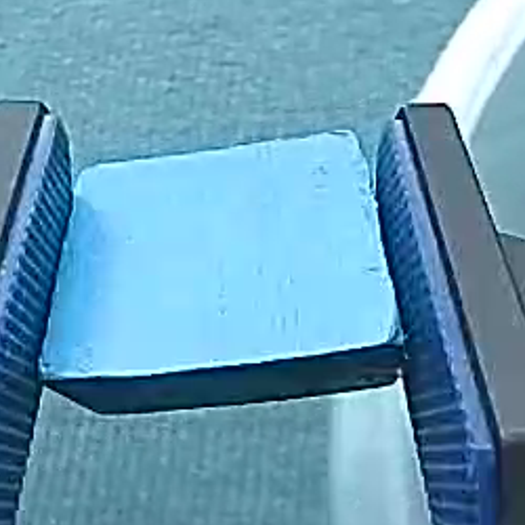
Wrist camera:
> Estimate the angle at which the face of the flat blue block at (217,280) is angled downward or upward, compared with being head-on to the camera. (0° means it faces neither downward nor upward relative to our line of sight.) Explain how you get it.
Normal (right, down, forward): [-0.12, -0.69, -0.72]
Result: upward by 43°
